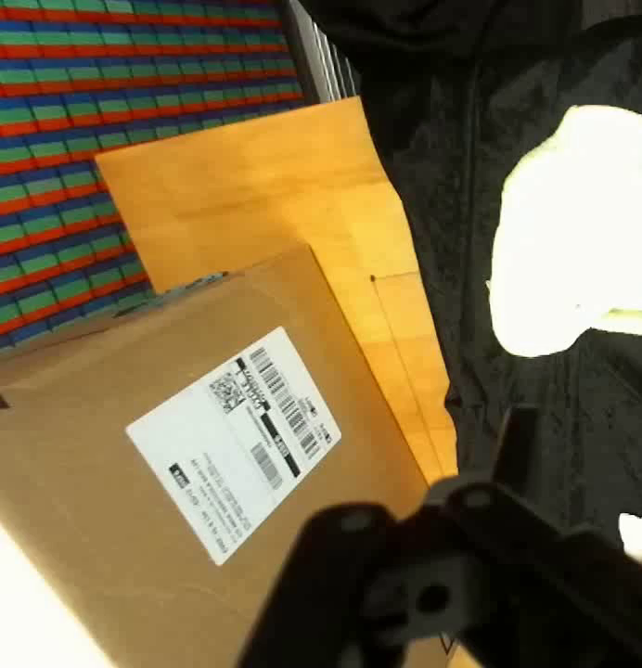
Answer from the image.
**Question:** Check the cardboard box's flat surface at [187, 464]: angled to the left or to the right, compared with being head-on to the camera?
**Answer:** to the right

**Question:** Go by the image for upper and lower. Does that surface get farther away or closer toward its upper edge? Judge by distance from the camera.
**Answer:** farther away

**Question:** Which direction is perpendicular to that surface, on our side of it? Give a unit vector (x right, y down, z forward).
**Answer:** x=0.75, y=-0.27, z=-0.60

